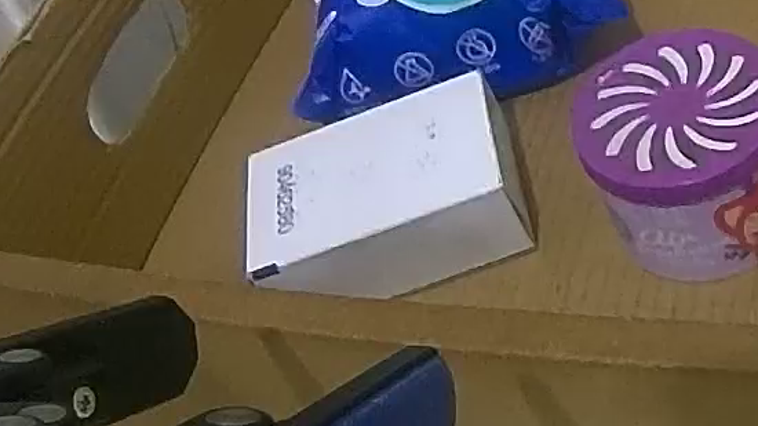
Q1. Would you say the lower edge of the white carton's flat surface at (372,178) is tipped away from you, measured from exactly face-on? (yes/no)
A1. No.

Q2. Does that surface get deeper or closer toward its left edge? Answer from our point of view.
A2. Deeper.

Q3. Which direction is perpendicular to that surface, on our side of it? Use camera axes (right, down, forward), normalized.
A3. x=-0.39, y=-0.56, z=-0.73

